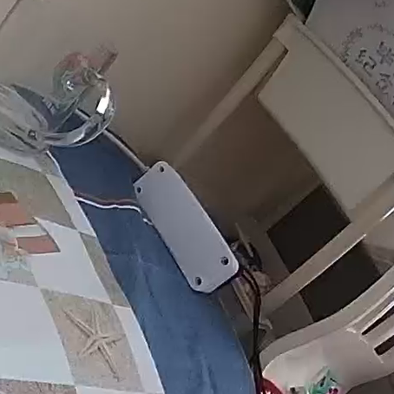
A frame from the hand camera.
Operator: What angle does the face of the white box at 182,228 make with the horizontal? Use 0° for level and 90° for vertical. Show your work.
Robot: Normal (right, down, forward): (-0.19, -0.30, -0.93)
Up: (0.73, -0.65, -0.24)
Result: 74°.
